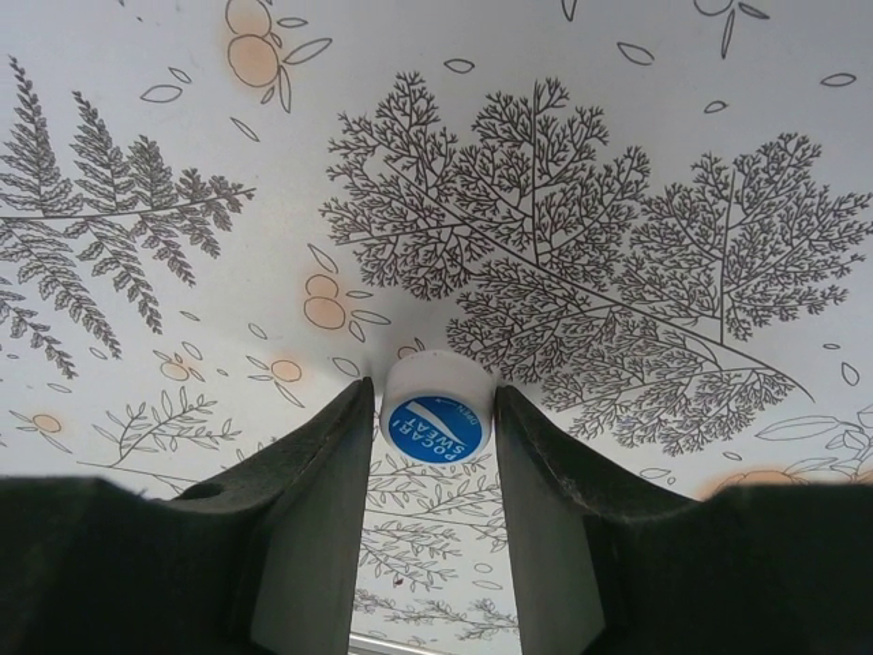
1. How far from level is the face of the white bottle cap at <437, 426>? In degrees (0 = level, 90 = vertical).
5°.
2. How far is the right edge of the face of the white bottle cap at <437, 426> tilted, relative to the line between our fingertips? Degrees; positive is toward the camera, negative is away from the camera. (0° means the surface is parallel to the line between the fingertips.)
1
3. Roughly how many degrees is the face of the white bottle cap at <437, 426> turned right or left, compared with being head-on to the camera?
2° left.
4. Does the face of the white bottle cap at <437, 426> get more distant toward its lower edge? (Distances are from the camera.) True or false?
True.
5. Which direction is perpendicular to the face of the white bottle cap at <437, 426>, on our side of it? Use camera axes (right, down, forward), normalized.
(-0.02, 0.51, -0.86)
